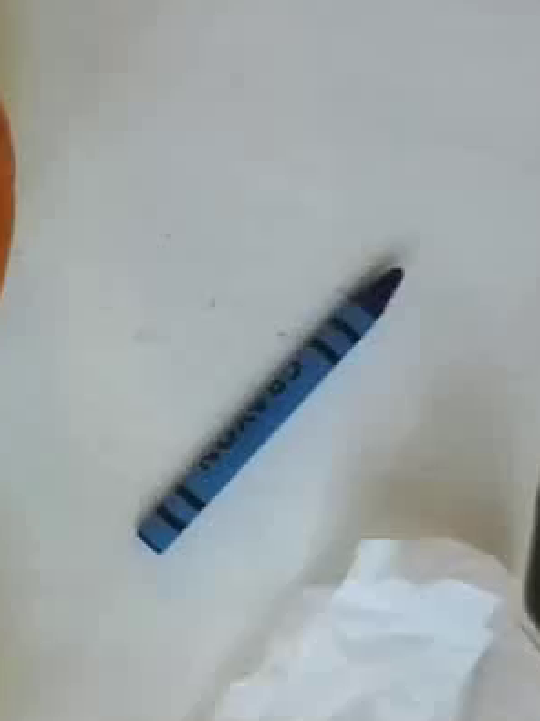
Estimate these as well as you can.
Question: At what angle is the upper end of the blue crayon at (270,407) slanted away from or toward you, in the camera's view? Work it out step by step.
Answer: Ends: upper (400,265); lower (144,544)
Axis, lower to upper (right, down, forward): x=0.66, y=-0.74, z=0.12
Result: Away from me by 6°

